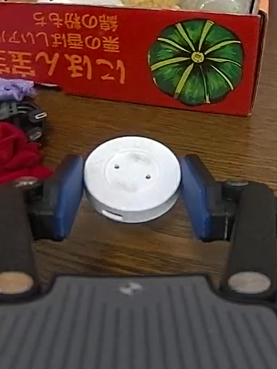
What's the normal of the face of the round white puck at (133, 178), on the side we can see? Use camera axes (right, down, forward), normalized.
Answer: x=-0.01, y=-0.64, z=-0.77
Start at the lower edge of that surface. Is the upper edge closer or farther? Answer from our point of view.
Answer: farther
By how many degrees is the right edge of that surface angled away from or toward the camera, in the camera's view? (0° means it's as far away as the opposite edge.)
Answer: toward the camera by 2°
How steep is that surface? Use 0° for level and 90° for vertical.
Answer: 7°
